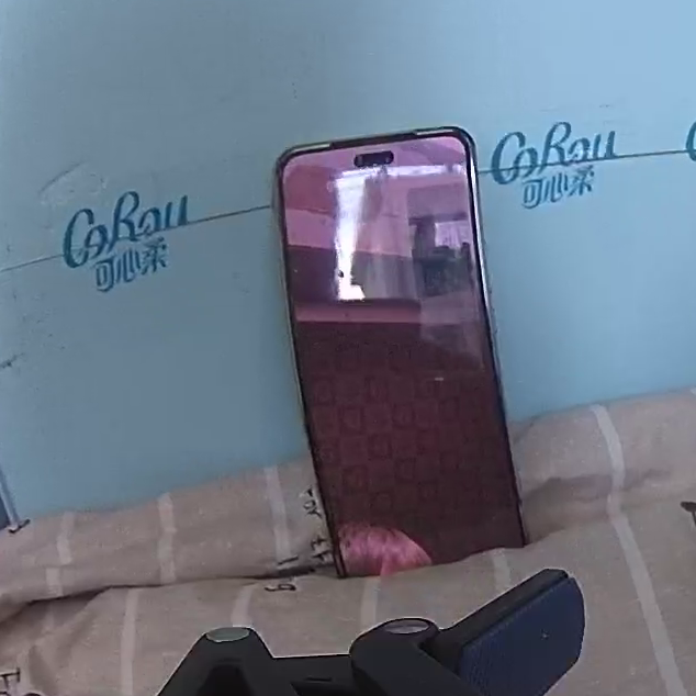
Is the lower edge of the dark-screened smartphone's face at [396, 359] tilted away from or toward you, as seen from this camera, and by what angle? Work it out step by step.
Normal (right, down, forward): (-0.04, 0.02, -1.00)
Result: 2° away from me

